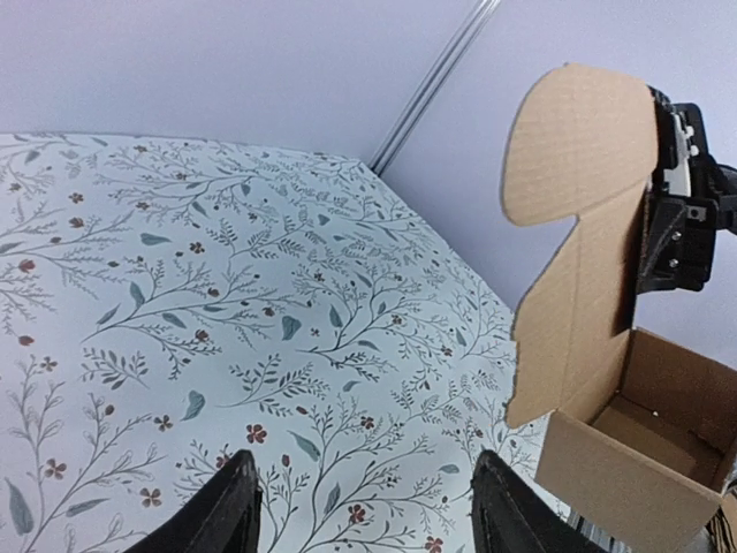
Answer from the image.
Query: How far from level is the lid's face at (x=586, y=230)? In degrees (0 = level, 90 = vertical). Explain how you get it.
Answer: Normal (right, down, forward): x=0.54, y=0.24, z=-0.81
Up: x=0.51, y=-0.69, z=-0.51
Result: 58 degrees
